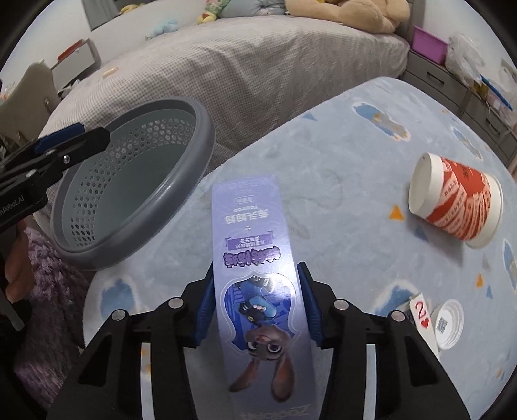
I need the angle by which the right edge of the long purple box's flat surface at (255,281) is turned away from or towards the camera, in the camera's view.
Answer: 5 degrees towards the camera
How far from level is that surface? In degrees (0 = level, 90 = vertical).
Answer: 1 degree
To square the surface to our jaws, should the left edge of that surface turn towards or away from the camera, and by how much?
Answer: turn it 4 degrees towards the camera
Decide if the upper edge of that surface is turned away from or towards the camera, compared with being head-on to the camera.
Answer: away from the camera
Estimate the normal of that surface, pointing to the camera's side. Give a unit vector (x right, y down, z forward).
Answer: (-0.07, -0.51, -0.86)
